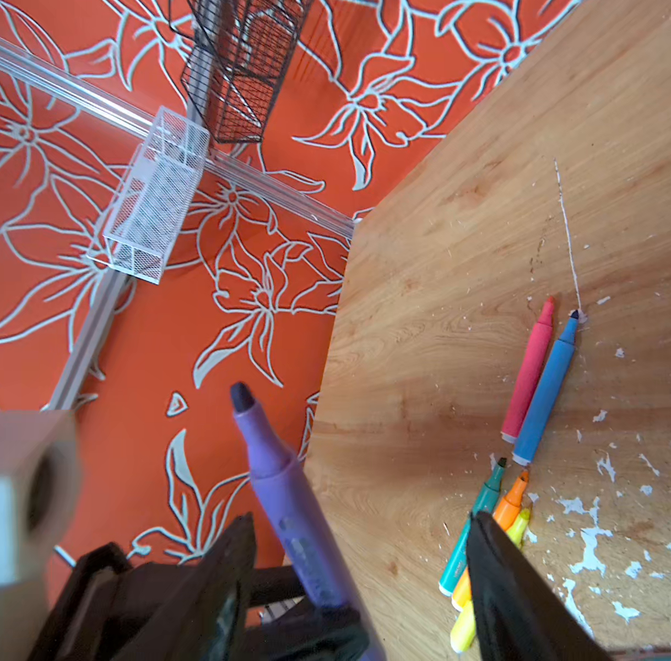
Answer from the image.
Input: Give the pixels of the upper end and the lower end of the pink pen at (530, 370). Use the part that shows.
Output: (553, 297) and (508, 442)
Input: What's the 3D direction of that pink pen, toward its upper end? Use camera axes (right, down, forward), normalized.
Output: [0.34, -0.94, 0.00]
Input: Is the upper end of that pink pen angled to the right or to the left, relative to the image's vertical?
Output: Right.
